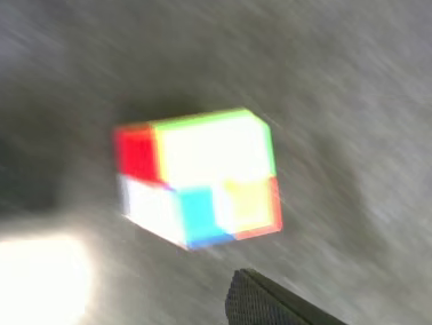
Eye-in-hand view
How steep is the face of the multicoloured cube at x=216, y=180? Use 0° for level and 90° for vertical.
2 degrees

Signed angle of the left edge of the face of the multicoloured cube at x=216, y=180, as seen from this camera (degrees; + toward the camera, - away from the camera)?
33

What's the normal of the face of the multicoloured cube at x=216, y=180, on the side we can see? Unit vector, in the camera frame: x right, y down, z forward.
(0.54, 0.02, -0.84)

